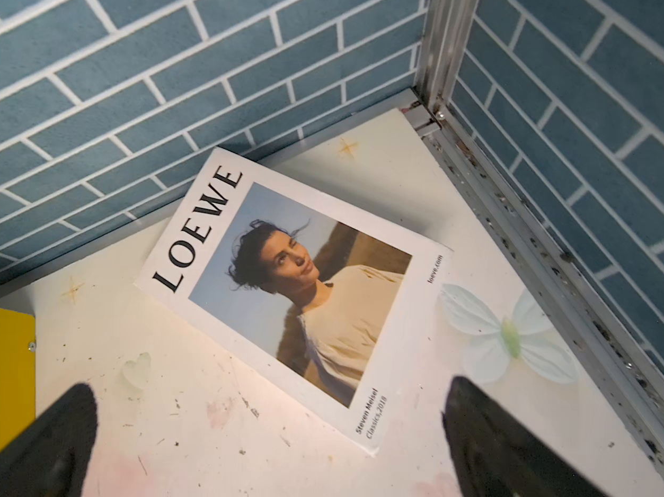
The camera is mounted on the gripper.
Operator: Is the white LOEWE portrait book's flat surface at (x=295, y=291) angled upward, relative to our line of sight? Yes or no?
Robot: yes
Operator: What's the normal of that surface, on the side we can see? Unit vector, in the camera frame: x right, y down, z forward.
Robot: (-0.06, -0.27, -0.96)
